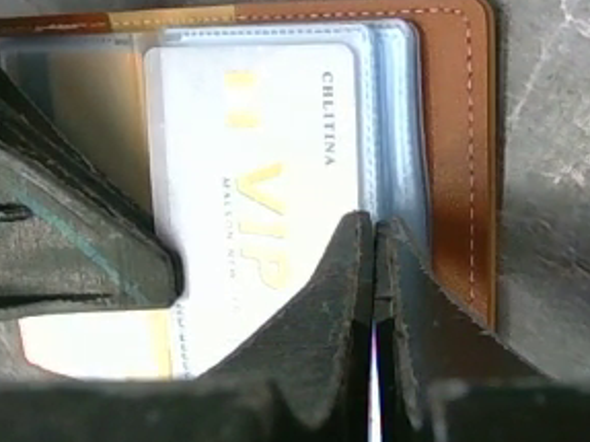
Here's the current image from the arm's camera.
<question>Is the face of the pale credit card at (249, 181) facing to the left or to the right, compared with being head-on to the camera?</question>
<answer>to the left</answer>
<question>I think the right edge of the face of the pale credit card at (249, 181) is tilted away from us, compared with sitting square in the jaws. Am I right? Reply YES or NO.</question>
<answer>NO</answer>
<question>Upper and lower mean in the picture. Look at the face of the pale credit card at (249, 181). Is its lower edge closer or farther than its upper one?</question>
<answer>farther</answer>
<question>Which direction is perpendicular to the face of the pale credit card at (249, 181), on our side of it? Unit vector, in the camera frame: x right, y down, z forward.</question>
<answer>x=-0.64, y=0.20, z=-0.75</answer>
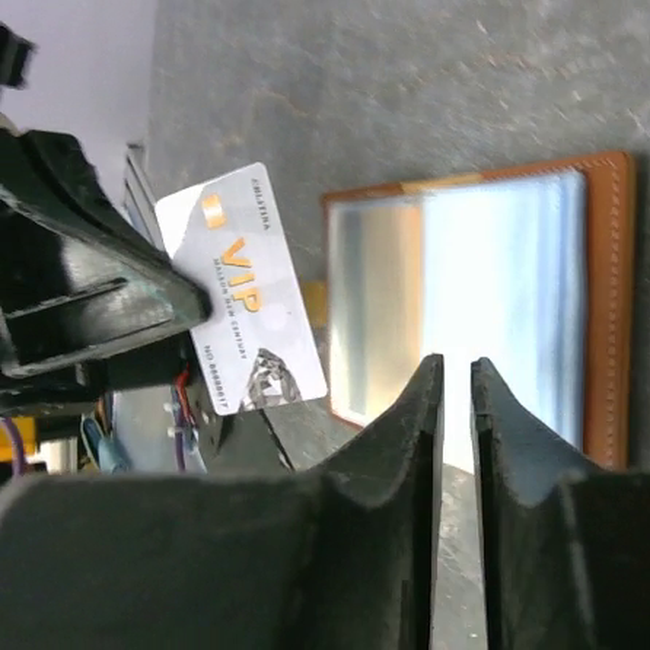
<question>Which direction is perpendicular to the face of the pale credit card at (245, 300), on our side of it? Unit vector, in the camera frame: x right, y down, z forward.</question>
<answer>x=-0.52, y=0.17, z=-0.84</answer>
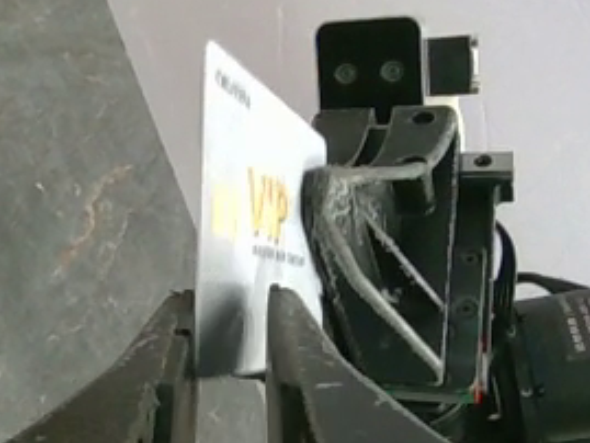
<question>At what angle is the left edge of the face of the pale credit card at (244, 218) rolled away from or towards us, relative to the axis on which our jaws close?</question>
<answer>towards us by 72 deg</answer>
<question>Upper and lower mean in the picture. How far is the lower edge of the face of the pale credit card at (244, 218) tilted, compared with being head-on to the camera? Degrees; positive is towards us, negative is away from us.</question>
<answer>-3</answer>
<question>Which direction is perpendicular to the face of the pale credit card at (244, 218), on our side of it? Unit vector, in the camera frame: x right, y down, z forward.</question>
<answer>x=0.97, y=0.02, z=-0.25</answer>
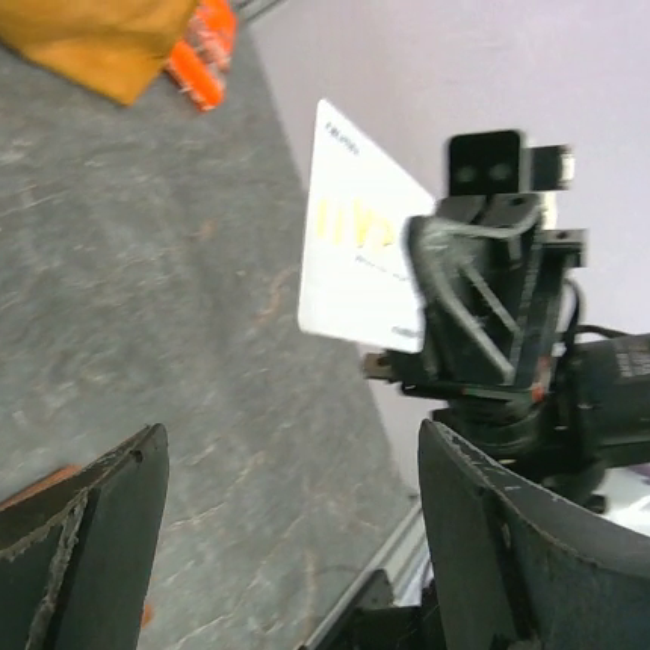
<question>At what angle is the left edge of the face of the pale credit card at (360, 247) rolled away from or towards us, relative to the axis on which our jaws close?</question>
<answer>towards us by 60 deg</answer>
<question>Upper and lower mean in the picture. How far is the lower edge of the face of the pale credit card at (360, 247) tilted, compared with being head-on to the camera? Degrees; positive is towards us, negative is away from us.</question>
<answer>-3</answer>
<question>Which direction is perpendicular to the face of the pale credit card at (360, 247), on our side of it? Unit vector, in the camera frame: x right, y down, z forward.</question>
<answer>x=0.89, y=0.08, z=-0.45</answer>
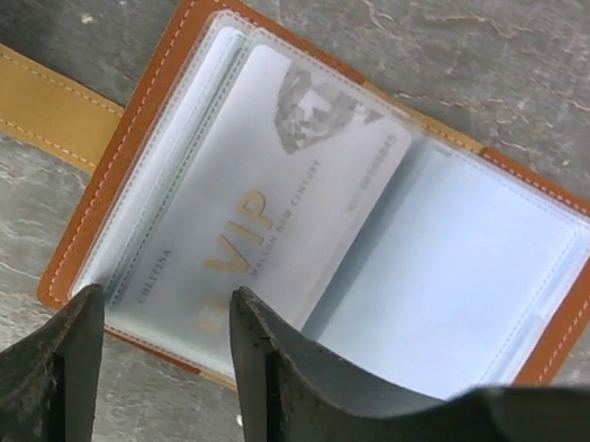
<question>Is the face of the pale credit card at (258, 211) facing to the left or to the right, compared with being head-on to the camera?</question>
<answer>to the right</answer>
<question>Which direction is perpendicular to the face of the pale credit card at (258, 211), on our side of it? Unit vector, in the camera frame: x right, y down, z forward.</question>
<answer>x=0.29, y=0.19, z=-0.94</answer>
